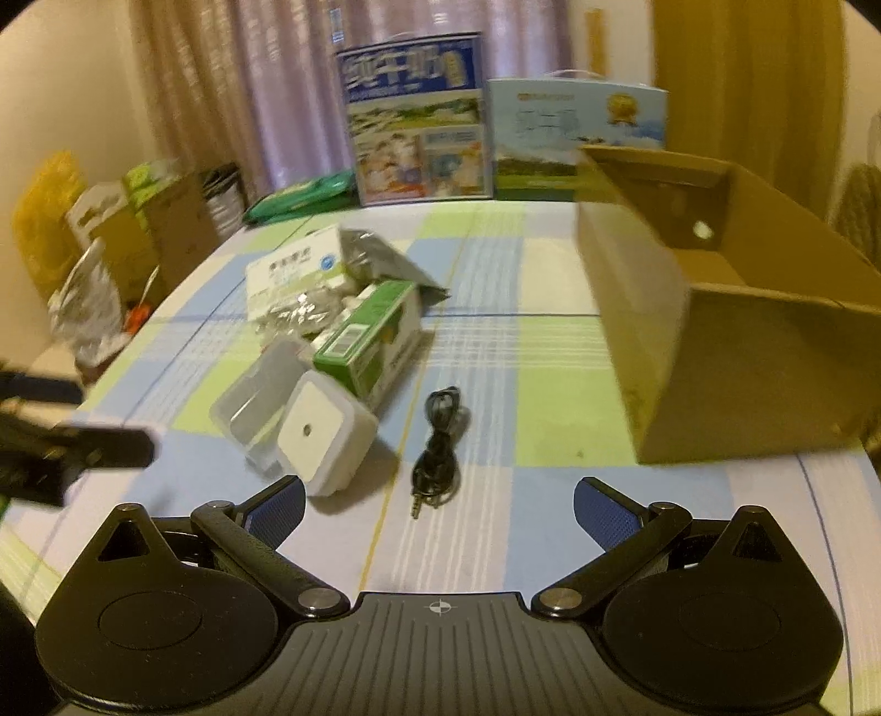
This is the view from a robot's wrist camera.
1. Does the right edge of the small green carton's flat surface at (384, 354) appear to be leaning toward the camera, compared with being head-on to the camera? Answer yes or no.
no
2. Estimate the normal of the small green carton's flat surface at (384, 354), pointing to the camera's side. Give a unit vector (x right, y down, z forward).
x=0.93, y=0.07, z=-0.36
